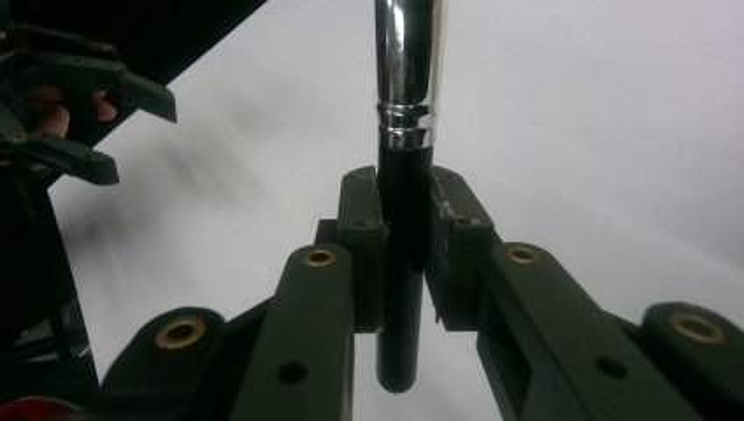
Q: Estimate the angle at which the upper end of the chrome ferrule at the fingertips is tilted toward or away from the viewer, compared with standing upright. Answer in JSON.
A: {"direction": "away", "degrees": 22}
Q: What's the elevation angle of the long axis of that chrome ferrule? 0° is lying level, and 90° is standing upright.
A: 57°
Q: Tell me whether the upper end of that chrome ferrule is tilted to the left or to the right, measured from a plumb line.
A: right
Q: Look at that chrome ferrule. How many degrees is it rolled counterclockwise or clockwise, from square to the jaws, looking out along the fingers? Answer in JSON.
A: {"direction": "none", "degrees": 0}
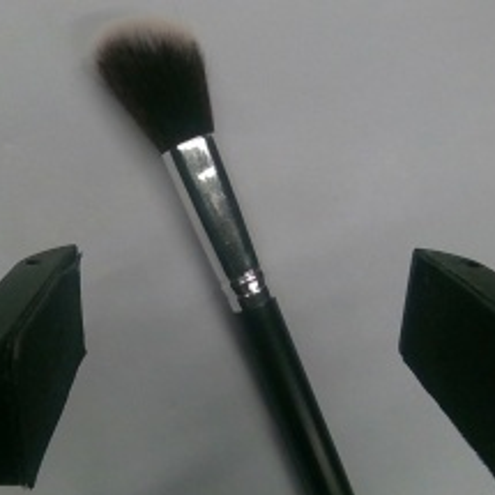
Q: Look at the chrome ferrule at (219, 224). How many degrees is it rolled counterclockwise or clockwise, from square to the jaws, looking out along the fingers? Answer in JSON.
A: {"direction": "CCW", "degrees": 22}
